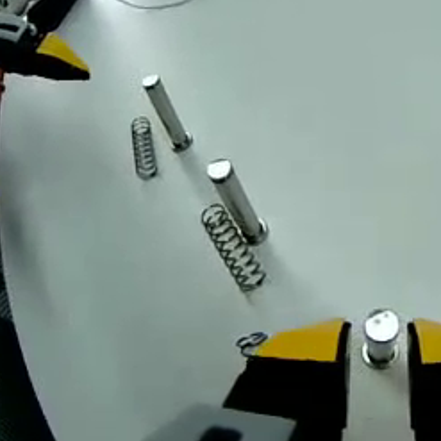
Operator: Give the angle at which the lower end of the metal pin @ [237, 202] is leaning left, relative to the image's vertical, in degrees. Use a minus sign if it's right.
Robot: -30
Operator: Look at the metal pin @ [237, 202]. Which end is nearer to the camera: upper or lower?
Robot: Upper
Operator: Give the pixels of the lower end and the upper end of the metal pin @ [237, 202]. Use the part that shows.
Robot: [261, 242] and [214, 160]
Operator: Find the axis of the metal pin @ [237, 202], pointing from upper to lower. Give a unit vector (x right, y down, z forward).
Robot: (0.34, 0.49, 0.80)
